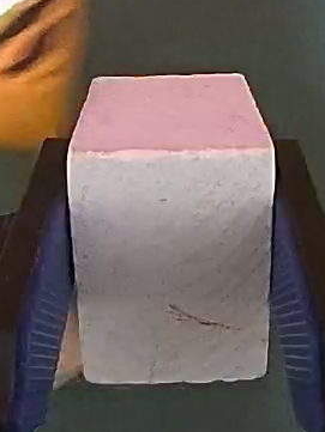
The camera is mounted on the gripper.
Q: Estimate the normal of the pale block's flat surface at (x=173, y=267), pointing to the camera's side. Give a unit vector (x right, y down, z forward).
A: (0.01, 0.49, -0.87)
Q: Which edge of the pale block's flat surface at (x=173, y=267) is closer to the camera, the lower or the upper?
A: Upper
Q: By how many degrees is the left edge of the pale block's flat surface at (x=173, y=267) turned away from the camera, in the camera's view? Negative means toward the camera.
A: -2
